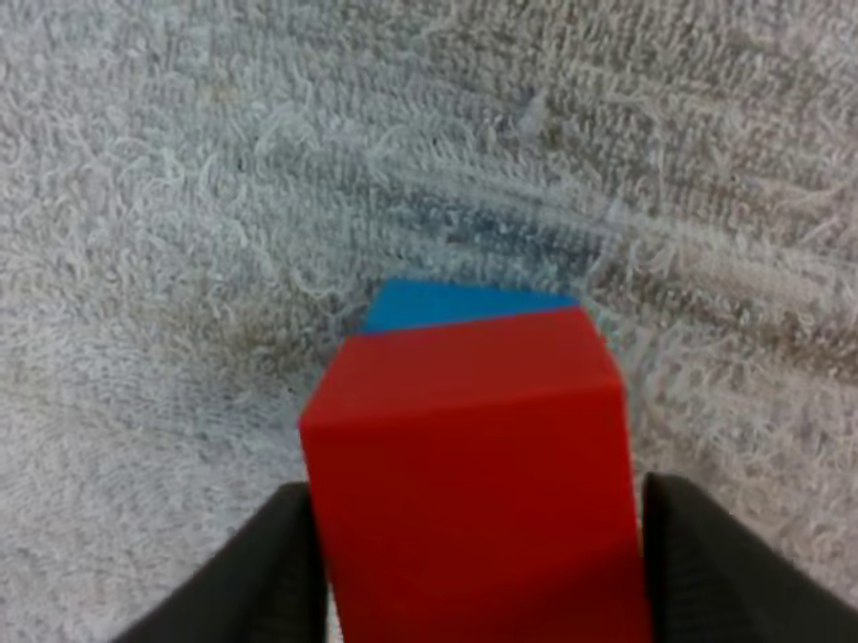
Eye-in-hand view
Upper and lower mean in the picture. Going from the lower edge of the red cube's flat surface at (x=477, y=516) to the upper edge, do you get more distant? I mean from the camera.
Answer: No
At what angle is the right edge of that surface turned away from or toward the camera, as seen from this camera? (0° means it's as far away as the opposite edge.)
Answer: Away from the camera by 6 deg
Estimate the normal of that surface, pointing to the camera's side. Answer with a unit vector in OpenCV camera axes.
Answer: x=0.05, y=0.20, z=-0.98
